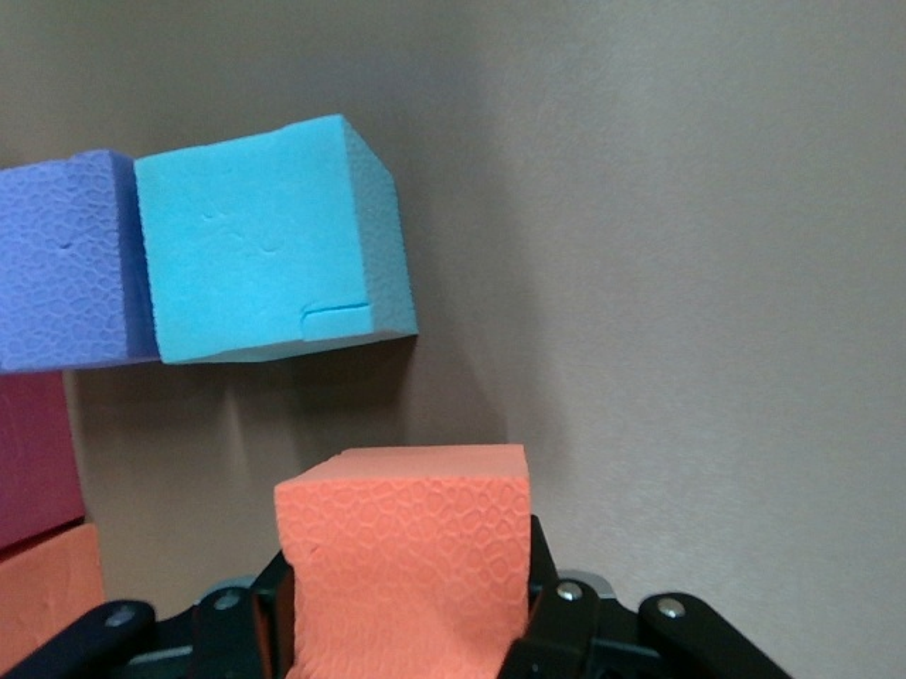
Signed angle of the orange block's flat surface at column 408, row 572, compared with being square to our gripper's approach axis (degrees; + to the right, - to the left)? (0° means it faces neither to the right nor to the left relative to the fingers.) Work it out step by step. Normal (right, down, forward): (-0.11, -0.01, -0.99)
Fingers: (0.00, -0.11, 0.99)
Result: -7
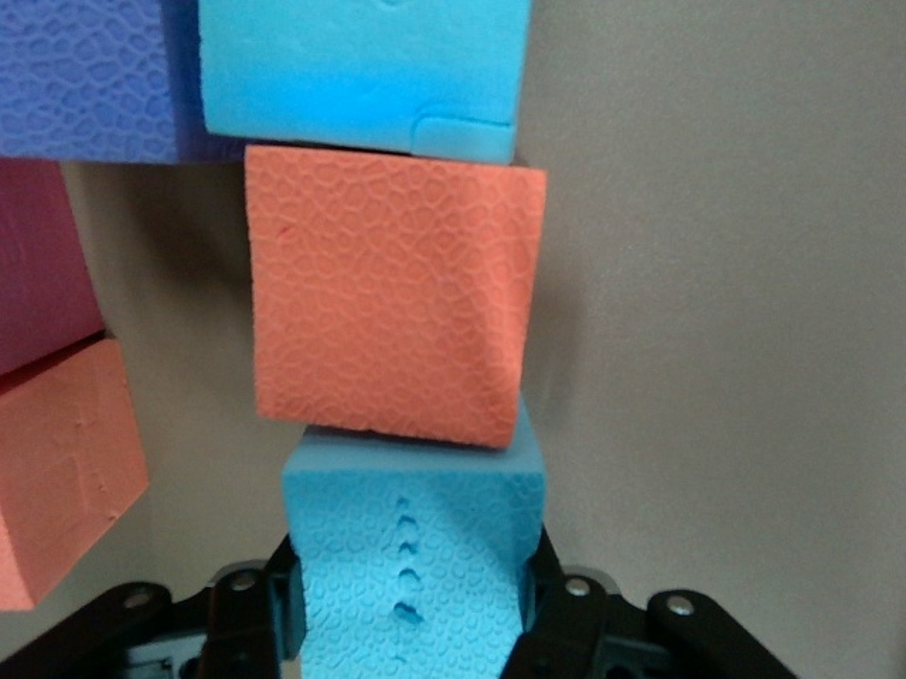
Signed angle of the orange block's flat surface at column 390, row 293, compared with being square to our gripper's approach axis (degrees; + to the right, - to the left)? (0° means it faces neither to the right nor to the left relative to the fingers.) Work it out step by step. Normal (right, down, forward): (-0.08, 0.31, -0.95)
Fingers: (0.01, -0.08, 1.00)
Result: -4
